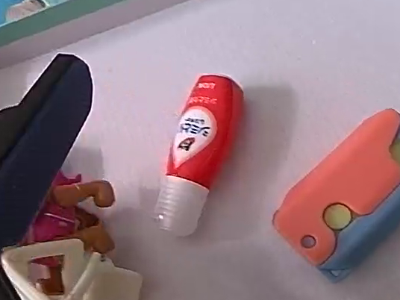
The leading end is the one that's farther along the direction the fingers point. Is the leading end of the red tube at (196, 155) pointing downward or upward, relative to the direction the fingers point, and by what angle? Up by 33°
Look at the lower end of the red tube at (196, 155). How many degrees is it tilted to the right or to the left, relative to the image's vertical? Left by 19°
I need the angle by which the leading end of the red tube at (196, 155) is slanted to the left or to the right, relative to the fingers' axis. Right by 17°
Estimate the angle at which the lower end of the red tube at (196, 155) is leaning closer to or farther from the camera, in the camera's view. Closer by 11°
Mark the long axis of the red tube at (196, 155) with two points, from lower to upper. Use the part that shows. (168, 234) and (223, 75)
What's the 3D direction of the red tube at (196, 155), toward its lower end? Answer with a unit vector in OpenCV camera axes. (-0.32, 0.93, -0.19)
